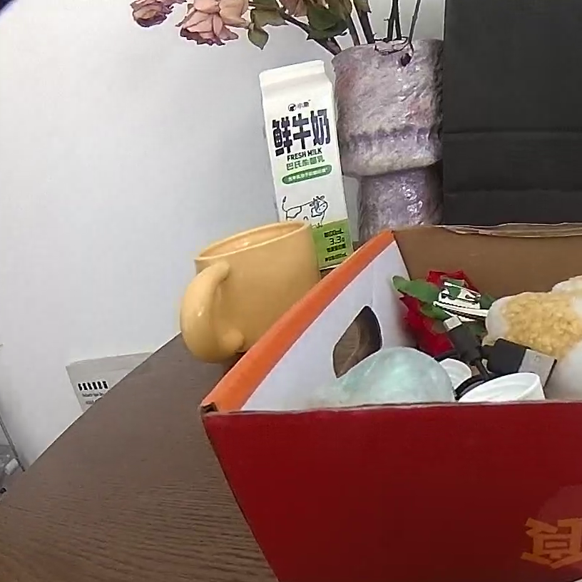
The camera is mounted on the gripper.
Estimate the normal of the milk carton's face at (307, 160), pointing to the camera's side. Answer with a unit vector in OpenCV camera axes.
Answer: x=0.10, y=0.21, z=-0.97
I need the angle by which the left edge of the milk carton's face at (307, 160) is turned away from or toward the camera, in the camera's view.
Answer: Toward by 6°.
